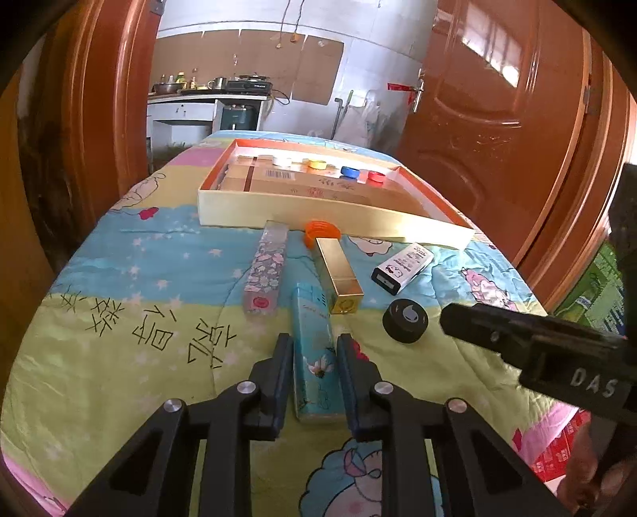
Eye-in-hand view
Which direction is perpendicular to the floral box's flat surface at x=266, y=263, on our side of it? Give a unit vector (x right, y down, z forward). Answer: x=0.21, y=-0.78, z=-0.59
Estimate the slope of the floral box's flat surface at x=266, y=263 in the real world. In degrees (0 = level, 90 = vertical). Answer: 1 degree
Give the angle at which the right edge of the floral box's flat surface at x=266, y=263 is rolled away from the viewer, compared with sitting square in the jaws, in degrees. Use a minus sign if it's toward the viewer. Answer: 11
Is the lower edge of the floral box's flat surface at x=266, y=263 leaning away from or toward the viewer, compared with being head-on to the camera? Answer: toward the viewer
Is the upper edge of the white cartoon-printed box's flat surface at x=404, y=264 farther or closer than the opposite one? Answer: farther
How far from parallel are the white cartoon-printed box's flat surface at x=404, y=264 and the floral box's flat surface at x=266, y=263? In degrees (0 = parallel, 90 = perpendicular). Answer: 2 degrees
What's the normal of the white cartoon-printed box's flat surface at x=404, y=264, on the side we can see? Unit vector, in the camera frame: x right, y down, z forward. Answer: x=0.19, y=-0.79, z=-0.59
